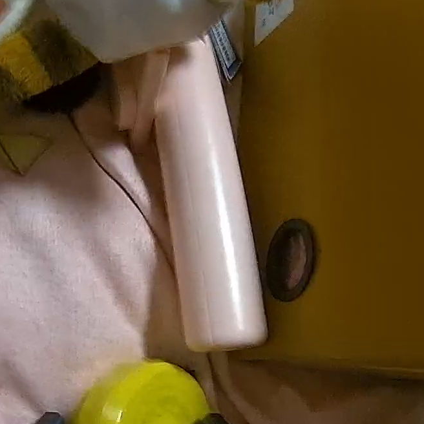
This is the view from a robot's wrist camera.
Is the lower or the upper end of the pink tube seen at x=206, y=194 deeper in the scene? upper
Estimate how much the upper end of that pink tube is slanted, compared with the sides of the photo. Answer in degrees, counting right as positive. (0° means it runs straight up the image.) -8
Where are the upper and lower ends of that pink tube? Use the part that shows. x=180, y=42 and x=224, y=349
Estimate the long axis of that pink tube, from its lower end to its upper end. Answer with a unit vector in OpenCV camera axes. (-0.13, -0.95, 0.27)
